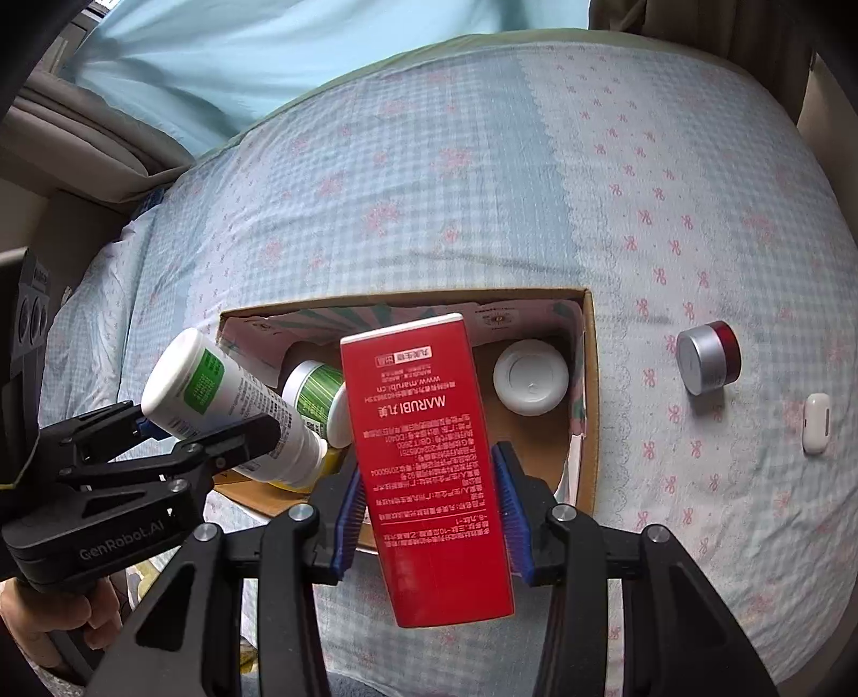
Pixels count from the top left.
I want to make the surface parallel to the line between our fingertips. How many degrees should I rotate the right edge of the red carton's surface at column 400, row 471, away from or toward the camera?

turn it 9° away from the camera

